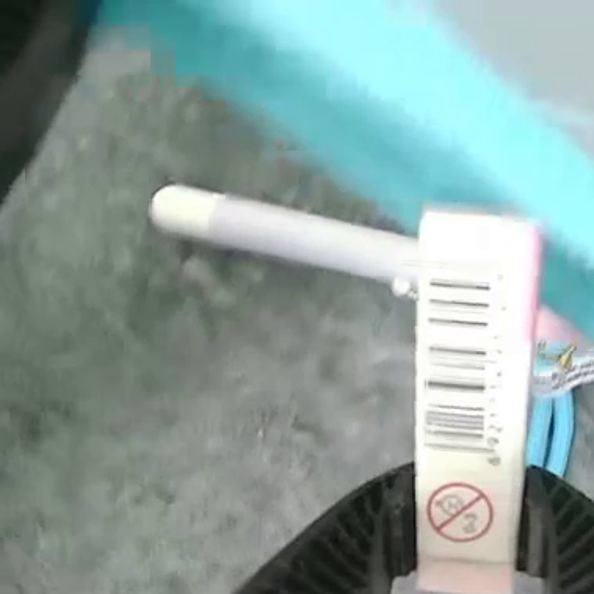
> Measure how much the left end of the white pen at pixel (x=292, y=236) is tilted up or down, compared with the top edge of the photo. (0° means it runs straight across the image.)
Up by 12 degrees.
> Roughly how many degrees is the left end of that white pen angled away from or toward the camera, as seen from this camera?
Away by 14 degrees.
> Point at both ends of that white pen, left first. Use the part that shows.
(x=149, y=204) and (x=419, y=263)
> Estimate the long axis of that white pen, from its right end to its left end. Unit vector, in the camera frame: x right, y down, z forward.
x=-0.96, y=-0.19, z=0.21
